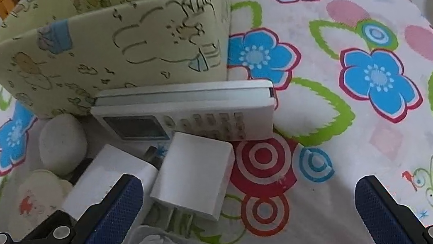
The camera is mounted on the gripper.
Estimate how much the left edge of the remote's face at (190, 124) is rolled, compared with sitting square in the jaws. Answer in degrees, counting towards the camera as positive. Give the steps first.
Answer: Normal (right, down, forward): [-0.07, 0.84, -0.53]
Line between the fingertips: [0.99, 0.01, -0.12]
Result: 0
